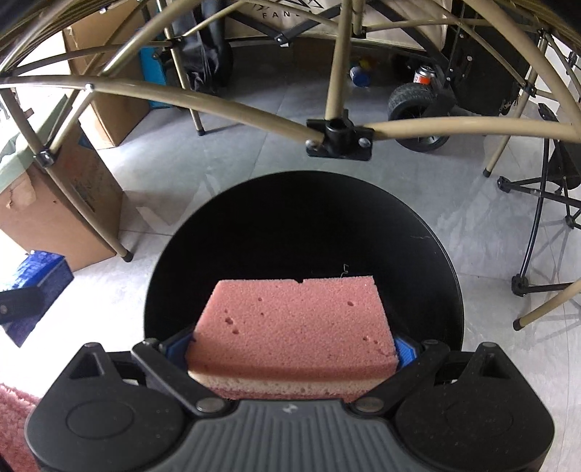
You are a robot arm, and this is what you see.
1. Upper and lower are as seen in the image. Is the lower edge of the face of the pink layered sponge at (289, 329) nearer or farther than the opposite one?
nearer
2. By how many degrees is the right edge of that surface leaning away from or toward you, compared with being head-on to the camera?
toward by 4 degrees
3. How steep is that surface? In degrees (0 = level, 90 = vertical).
32 degrees
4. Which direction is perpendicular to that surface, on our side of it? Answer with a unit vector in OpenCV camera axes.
[-0.05, -0.90, -0.43]
